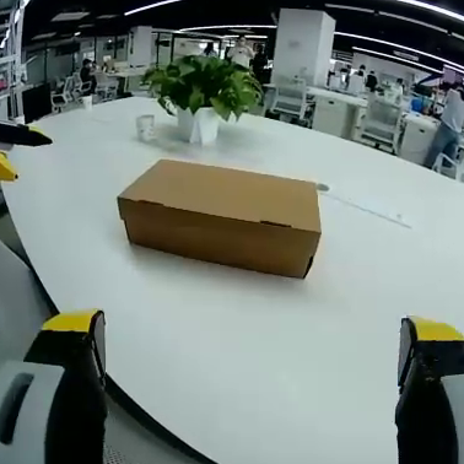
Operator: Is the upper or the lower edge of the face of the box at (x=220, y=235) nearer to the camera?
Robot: upper
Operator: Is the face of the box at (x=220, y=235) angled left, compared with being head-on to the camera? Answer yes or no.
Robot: yes
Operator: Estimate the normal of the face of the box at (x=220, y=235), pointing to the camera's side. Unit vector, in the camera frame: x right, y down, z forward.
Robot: (-0.22, 0.60, -0.77)
